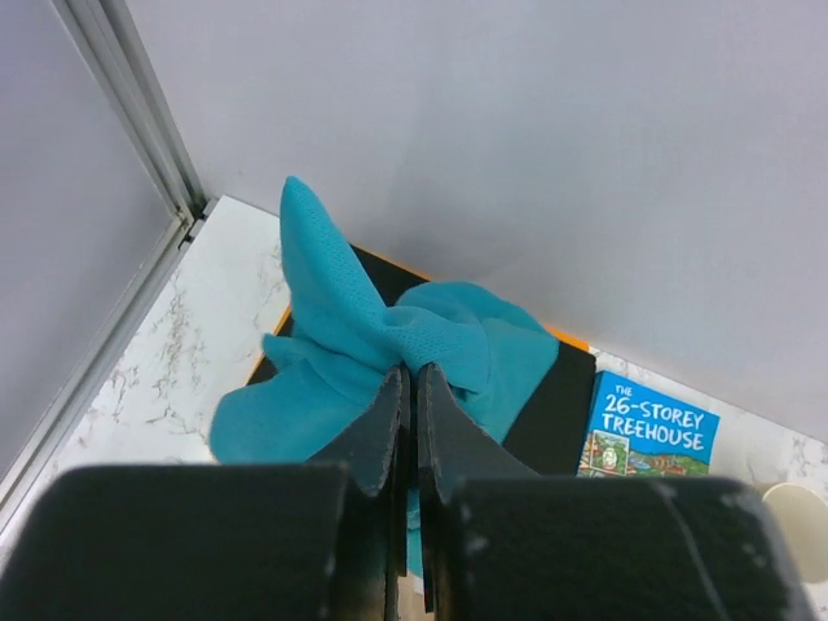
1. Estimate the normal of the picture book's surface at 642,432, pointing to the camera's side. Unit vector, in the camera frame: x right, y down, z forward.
x=0.11, y=-0.35, z=-0.93
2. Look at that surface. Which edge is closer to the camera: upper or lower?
The lower edge.
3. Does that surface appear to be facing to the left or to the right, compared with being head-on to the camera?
To the right.
